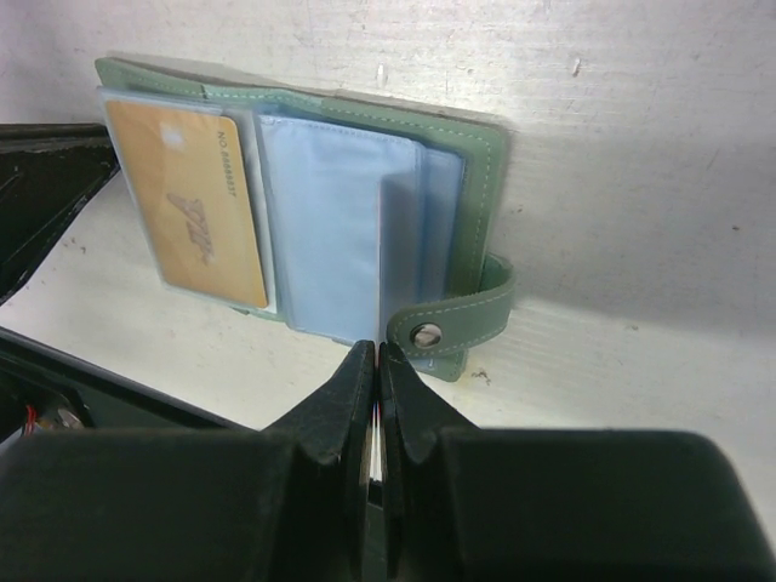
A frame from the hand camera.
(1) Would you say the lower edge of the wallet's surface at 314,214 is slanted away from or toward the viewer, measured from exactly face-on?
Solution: Away from the viewer
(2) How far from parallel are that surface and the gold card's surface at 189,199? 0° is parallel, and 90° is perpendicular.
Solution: 1 degree
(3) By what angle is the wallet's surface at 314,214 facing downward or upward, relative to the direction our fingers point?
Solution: 12 degrees upward
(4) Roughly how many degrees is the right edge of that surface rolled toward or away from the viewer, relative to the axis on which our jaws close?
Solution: 21 degrees toward the viewer
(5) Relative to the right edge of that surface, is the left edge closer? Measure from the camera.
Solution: No
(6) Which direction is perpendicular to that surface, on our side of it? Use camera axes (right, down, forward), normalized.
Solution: x=-0.35, y=0.58, z=-0.74
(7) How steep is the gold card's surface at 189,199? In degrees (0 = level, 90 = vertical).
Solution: 4 degrees
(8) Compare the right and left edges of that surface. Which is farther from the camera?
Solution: The left edge
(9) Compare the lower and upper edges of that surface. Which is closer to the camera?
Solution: The upper edge
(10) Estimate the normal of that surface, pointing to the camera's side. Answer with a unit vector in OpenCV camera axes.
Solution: x=-0.36, y=0.58, z=-0.73
